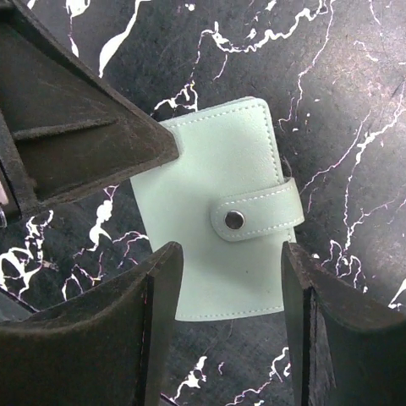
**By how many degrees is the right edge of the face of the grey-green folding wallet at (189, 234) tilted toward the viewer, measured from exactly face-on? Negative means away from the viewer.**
21

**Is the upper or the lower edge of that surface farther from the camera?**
Lower

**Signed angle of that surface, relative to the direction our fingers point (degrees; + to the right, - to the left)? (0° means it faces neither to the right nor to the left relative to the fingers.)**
-16

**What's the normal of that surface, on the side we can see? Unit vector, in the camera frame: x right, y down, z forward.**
x=-0.31, y=0.15, z=-0.94

